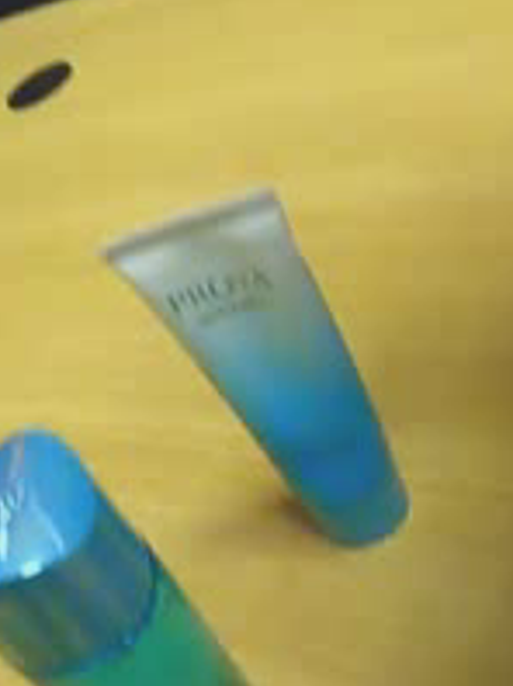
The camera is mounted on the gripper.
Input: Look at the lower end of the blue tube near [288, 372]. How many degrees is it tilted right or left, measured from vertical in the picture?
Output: right by 29 deg
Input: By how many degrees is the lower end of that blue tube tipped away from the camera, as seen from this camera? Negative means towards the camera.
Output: 33
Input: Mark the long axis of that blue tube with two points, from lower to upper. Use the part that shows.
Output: [374, 545] and [187, 205]
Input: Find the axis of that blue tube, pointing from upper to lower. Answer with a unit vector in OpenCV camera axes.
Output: x=0.41, y=0.77, z=0.49
